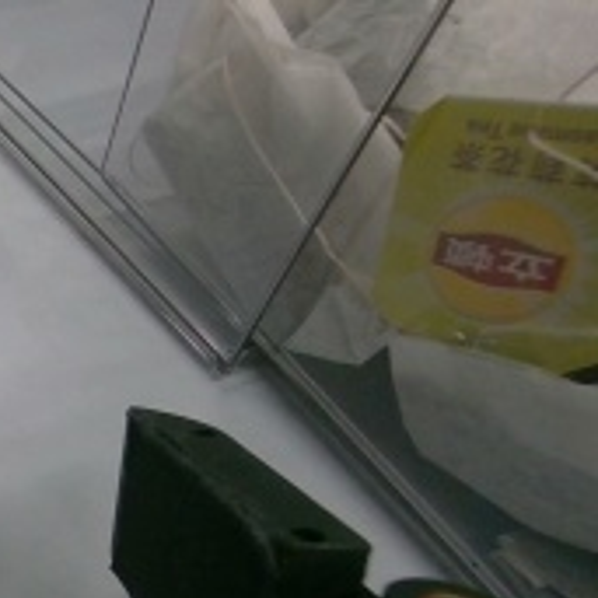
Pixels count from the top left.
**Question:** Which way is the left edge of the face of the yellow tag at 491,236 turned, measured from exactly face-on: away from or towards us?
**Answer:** away

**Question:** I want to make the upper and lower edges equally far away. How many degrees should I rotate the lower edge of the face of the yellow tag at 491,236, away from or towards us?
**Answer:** turn it towards us by 13°

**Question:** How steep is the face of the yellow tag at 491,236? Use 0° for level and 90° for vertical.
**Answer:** 85°

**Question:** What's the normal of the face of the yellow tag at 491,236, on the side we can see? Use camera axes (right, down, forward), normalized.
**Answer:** [-0.60, 0.24, -0.76]

